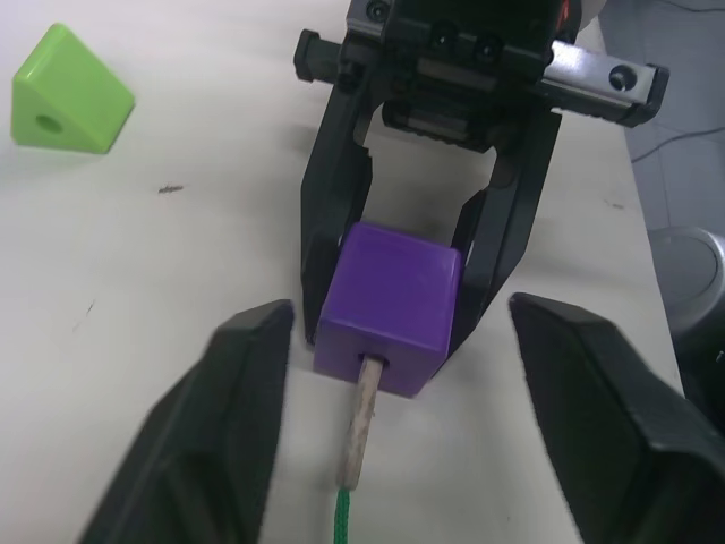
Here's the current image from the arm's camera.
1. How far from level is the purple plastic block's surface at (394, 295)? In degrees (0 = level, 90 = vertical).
3 degrees
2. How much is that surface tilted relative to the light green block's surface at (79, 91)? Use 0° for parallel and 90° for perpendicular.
61 degrees
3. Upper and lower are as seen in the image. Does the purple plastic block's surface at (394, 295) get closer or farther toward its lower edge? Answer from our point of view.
Closer
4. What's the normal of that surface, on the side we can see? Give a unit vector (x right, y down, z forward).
[0.09, -0.48, -0.87]
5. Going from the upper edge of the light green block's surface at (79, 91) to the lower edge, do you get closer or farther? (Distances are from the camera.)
Closer
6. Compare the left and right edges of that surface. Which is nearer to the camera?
Left
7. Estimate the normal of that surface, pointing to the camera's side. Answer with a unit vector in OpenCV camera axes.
[0.91, -0.13, -0.40]
